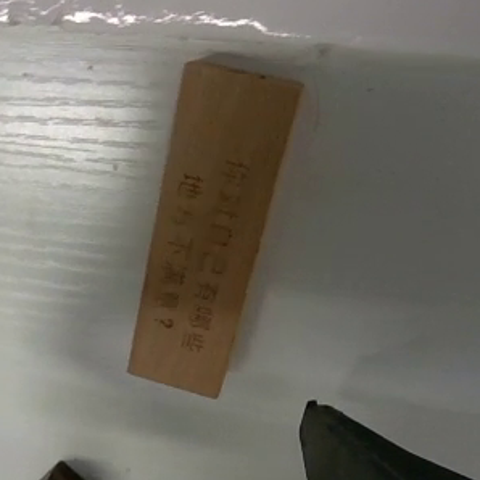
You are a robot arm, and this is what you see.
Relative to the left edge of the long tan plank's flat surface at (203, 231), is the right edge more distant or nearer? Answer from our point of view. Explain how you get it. Normal (right, down, forward): x=-0.13, y=0.28, z=-0.95
Result: Nearer.
